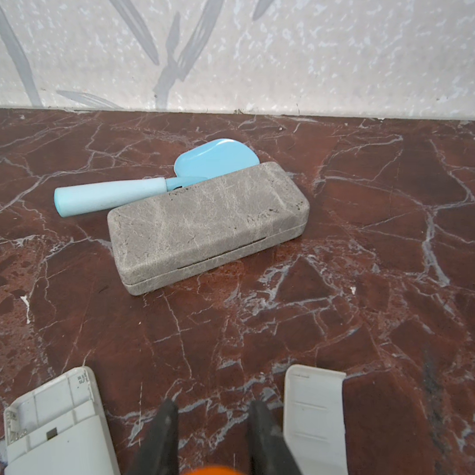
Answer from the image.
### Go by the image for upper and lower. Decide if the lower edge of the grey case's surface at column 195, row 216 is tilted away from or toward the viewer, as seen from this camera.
Toward the viewer

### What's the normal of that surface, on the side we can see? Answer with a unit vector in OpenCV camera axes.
(0.02, -0.64, -0.77)

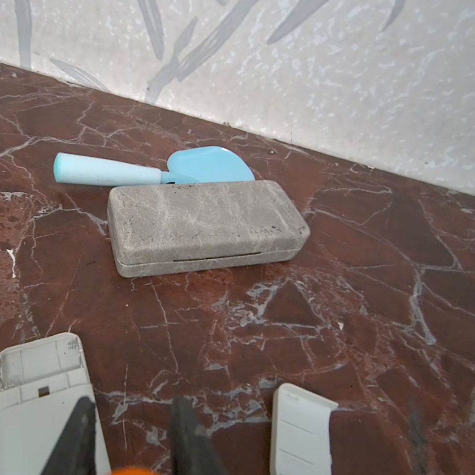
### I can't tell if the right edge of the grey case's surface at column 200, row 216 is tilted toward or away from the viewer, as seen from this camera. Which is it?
Away from the viewer

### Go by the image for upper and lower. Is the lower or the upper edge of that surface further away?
The upper edge

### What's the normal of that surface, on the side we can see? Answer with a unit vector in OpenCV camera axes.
(0.34, -0.65, -0.68)

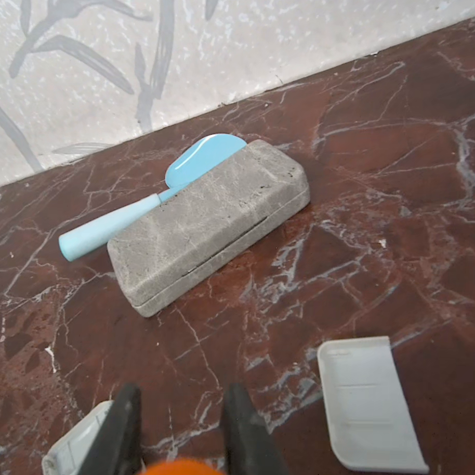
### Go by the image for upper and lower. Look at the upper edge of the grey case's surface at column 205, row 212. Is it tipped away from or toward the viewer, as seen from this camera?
Away from the viewer

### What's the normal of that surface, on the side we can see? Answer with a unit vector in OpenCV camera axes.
(-0.29, -0.62, -0.73)

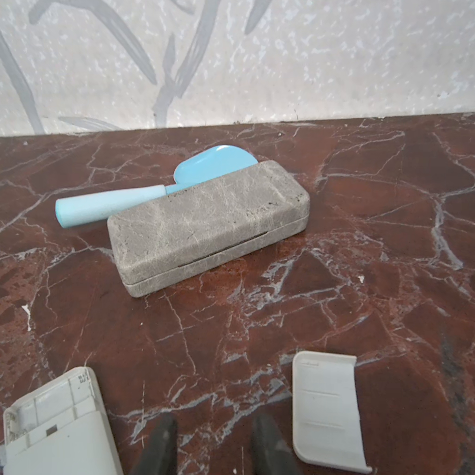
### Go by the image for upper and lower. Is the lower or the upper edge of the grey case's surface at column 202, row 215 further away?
The upper edge

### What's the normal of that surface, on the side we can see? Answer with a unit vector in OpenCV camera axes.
(-0.05, -0.71, -0.70)

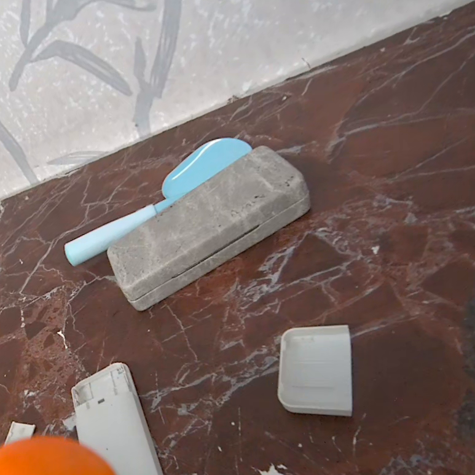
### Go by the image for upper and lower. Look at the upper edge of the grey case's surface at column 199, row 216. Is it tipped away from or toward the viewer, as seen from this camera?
Away from the viewer

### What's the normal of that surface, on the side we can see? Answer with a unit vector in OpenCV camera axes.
(-0.29, -0.66, -0.70)

